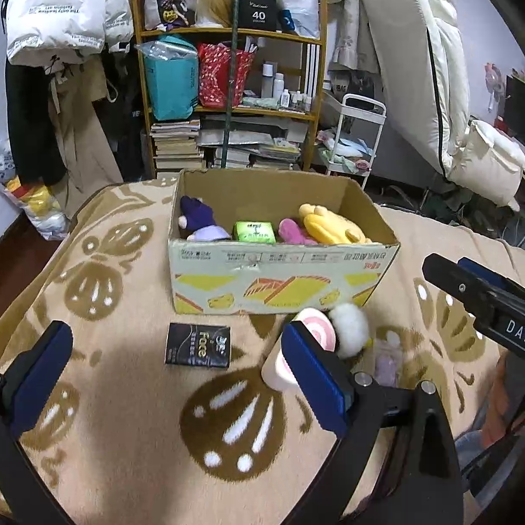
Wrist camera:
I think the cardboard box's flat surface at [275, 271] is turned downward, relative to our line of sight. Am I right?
Yes.

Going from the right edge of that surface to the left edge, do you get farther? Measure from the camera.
No.

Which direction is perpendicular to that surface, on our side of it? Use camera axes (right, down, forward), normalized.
x=0.15, y=0.73, z=-0.66

